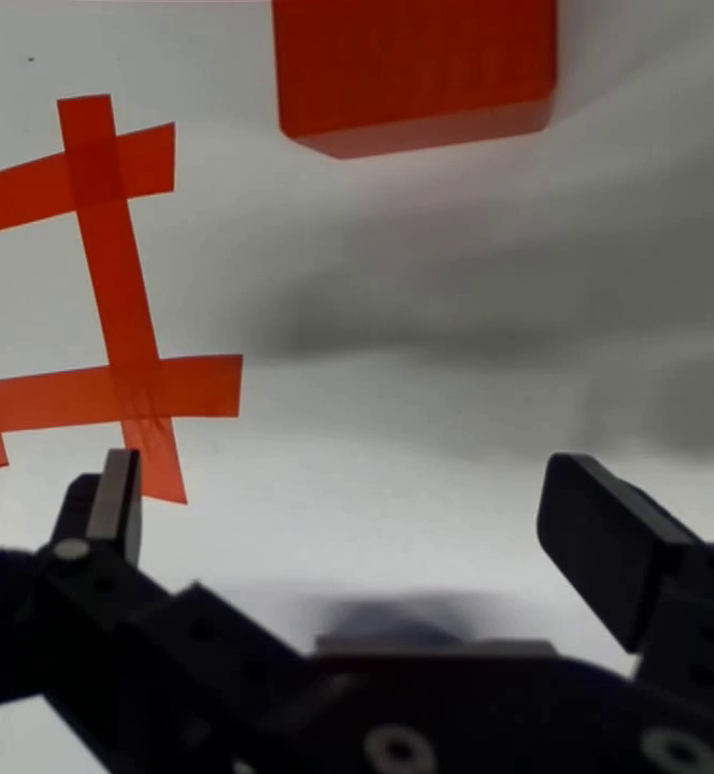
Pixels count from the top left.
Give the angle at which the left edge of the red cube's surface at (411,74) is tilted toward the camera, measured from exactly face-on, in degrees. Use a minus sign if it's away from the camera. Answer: -9
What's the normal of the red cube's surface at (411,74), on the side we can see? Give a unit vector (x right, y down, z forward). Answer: x=-0.22, y=0.24, z=-0.94
